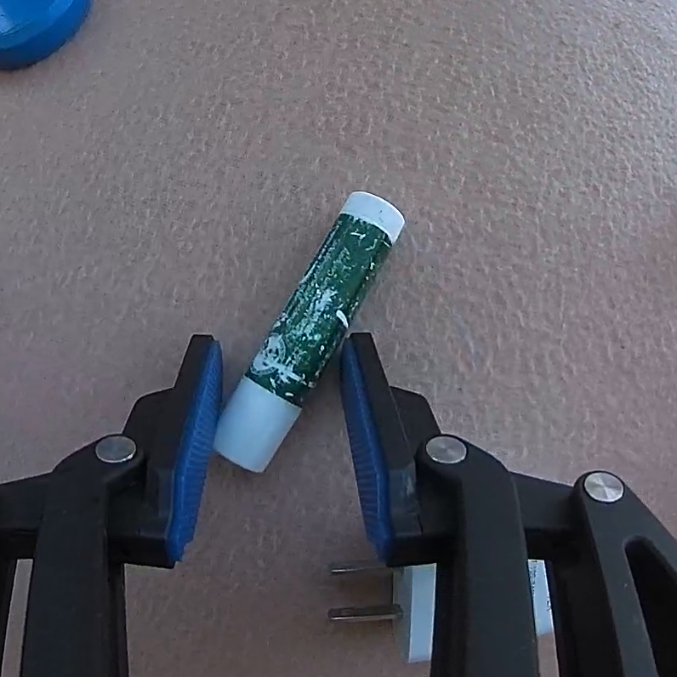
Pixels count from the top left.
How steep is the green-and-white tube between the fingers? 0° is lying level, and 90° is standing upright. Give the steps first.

Ends: upper (382, 198); lower (231, 463)
Axis, lower to upper (right, down, forward): [0.48, -0.87, 0.12]
Up: [0.06, -0.10, -0.99]
Result: 0 deg.

